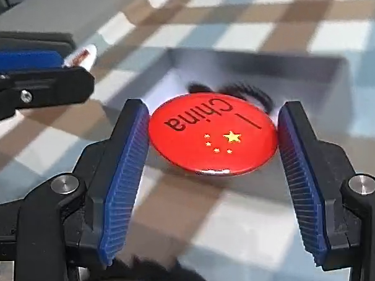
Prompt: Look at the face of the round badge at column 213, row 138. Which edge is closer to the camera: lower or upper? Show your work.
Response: Normal (right, down, forward): [-0.03, -0.67, -0.74]
Result: the lower edge

